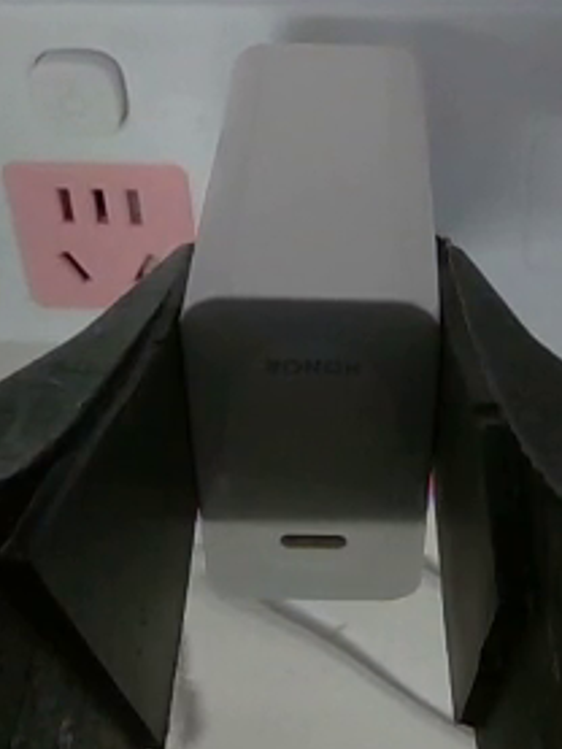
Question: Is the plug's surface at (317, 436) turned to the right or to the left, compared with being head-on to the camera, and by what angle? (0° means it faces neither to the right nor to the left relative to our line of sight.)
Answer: 1 degree to the left.

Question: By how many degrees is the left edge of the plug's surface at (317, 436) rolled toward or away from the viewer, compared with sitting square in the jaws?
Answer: 1 degree toward the viewer.

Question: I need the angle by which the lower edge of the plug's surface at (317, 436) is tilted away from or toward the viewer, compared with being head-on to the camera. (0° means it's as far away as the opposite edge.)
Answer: 45 degrees away from the viewer.

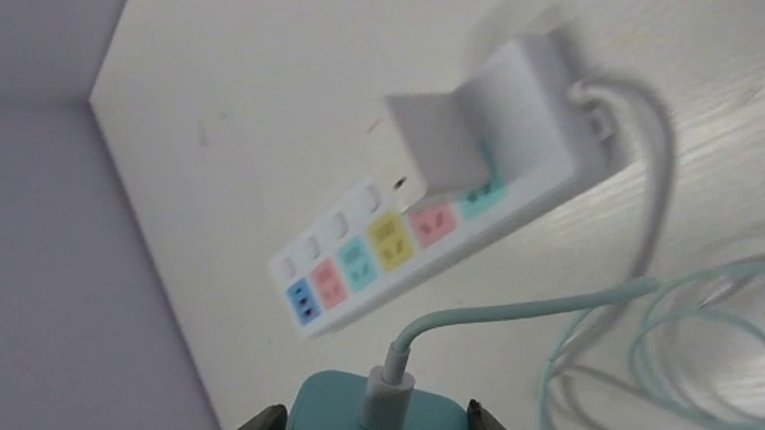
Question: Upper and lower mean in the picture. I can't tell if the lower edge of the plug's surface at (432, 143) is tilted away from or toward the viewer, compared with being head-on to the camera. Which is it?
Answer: Toward the viewer.

